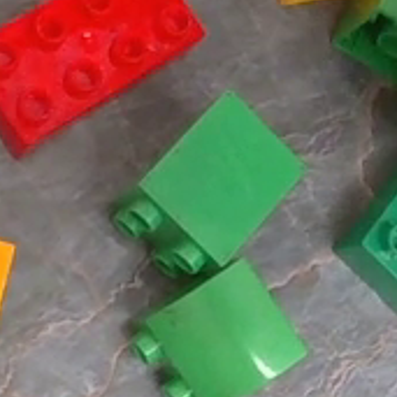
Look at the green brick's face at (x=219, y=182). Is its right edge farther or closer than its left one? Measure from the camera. Farther
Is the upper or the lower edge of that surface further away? Upper
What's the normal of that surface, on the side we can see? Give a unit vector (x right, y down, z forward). x=0.31, y=-0.16, z=-0.94
